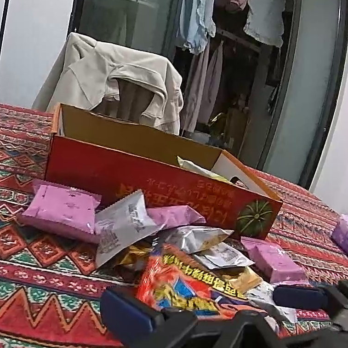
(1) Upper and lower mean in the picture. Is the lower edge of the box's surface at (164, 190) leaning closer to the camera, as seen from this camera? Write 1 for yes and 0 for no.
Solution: 0
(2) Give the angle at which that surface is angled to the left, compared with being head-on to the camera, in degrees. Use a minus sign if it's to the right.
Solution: -15
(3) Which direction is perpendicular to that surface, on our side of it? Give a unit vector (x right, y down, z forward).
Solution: [0.26, 0.39, -0.88]
